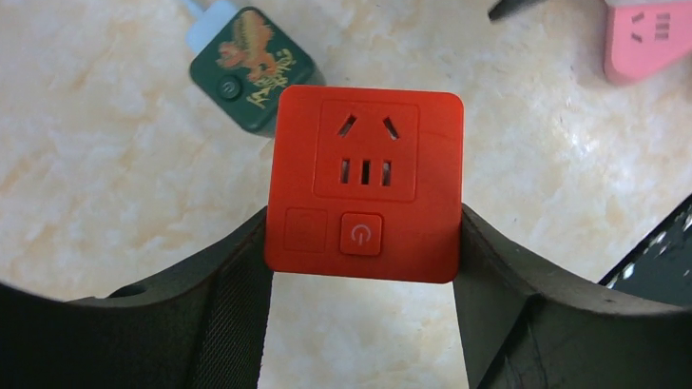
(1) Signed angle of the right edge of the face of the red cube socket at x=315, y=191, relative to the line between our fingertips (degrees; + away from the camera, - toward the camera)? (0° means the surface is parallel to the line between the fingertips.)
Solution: -1
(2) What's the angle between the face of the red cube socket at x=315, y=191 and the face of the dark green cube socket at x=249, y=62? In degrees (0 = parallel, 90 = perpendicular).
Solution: 10°
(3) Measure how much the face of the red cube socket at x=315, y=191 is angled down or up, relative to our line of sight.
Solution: Up by 6°
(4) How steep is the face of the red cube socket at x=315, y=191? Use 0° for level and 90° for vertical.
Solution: 10°
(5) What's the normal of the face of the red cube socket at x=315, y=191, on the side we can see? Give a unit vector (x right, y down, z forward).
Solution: [-0.07, -0.10, -0.99]
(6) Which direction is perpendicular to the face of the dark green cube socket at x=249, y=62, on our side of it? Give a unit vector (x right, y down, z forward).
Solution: [-0.09, 0.07, -0.99]
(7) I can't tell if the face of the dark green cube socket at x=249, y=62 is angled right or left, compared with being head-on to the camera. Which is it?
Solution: Left
